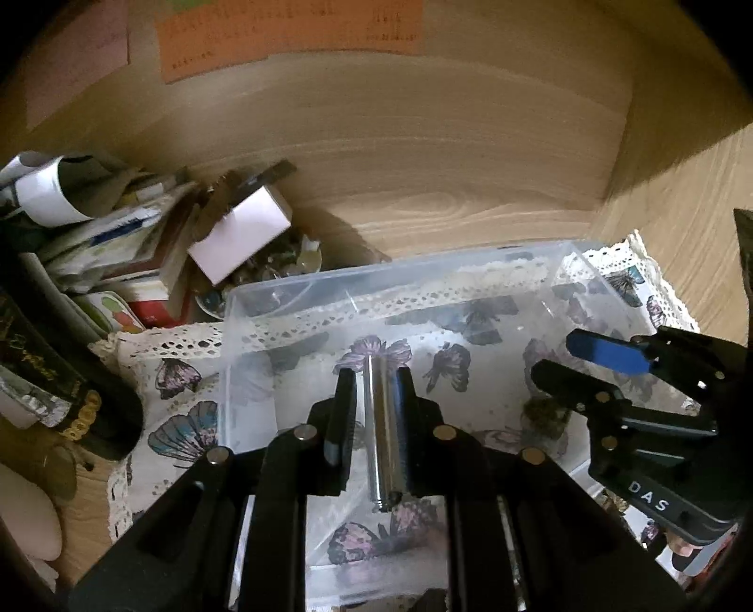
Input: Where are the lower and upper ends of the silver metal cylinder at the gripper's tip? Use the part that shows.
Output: column 387, row 511 and column 376, row 355
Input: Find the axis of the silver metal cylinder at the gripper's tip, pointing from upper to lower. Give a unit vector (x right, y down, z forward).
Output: [0.05, 0.69, -0.72]
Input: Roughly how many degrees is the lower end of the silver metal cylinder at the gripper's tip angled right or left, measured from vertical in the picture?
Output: Right by 4°.
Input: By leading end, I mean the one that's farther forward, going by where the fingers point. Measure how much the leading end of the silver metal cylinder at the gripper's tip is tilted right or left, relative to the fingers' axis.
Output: Left by 3°.
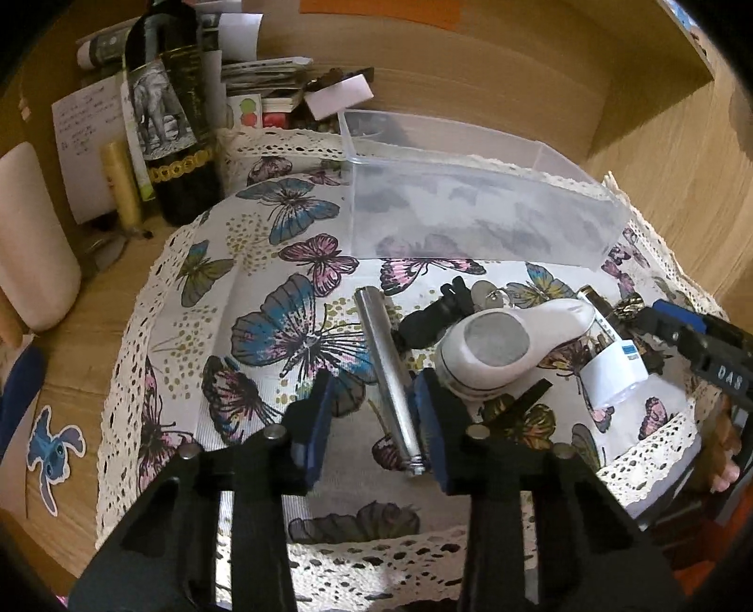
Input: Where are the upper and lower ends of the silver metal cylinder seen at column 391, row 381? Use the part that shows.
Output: column 366, row 286 and column 415, row 475
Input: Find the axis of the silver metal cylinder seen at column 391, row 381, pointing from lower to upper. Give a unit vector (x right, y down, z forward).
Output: [-0.21, -0.76, 0.61]
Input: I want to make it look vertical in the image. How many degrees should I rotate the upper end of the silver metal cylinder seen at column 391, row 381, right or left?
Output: Turn it right by 15°.
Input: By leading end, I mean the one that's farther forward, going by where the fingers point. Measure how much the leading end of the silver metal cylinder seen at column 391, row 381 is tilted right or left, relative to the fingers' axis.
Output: Left by 14°.
